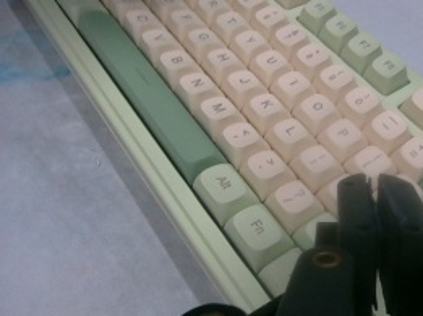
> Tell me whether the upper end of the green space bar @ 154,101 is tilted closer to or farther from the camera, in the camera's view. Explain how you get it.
Ends: upper 86,11; lower 207,172
Axis, lower to upper (right, down, forward): [-0.47, -0.65, 0.59]
Result: farther from the camera
